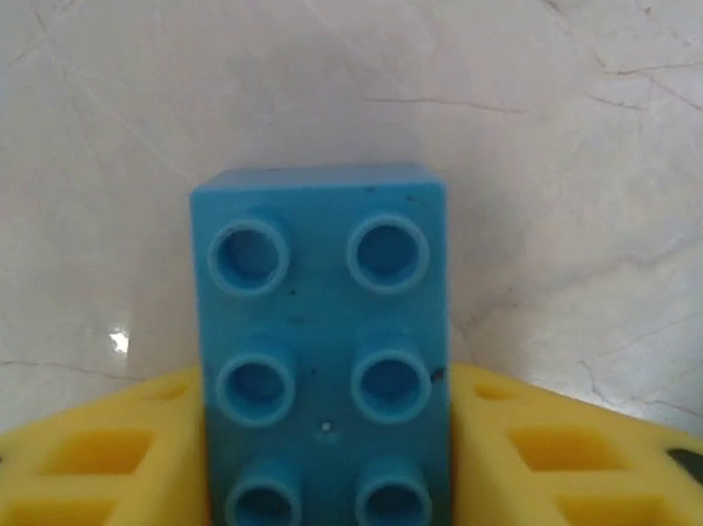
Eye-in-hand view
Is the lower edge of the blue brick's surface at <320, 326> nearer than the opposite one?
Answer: no
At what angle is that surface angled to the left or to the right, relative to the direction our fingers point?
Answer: 0°
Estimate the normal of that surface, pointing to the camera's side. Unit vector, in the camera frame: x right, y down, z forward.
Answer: [0.05, 0.24, -0.97]
